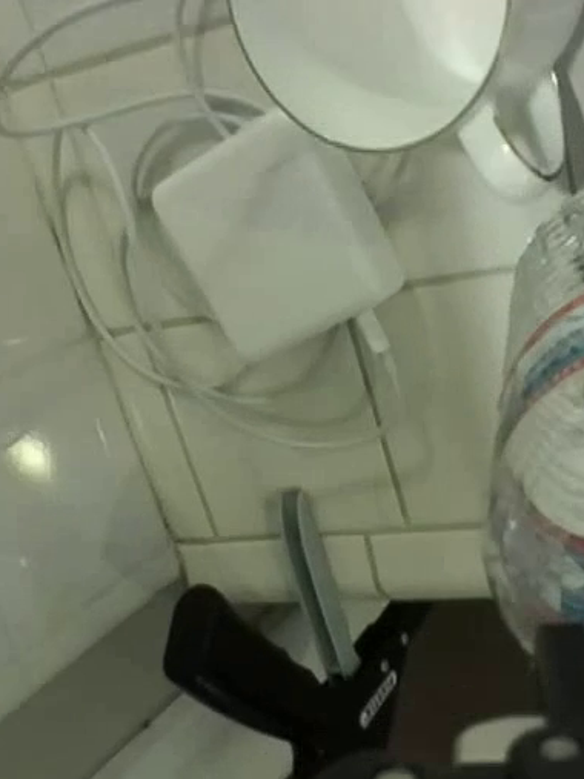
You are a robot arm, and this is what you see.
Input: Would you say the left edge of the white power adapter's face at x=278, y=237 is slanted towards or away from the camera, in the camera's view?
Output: away from the camera
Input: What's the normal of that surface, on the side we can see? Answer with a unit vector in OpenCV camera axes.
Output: [-0.44, 0.36, -0.82]
